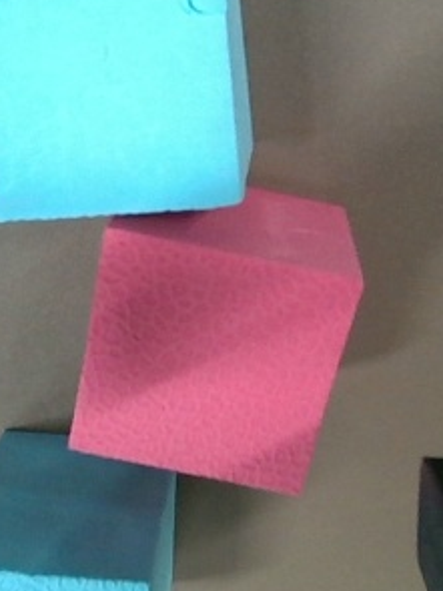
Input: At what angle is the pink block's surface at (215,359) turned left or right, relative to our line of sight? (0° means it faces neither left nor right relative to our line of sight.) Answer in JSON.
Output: {"direction": "left", "degrees": 5}
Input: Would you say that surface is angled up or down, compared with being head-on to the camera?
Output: Down.
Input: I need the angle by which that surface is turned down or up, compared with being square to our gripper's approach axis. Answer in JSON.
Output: {"direction": "down", "degrees": 12}
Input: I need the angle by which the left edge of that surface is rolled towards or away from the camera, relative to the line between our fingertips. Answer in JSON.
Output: {"direction": "away", "degrees": 3}
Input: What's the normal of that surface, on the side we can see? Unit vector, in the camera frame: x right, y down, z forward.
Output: (-0.07, 0.41, -0.91)
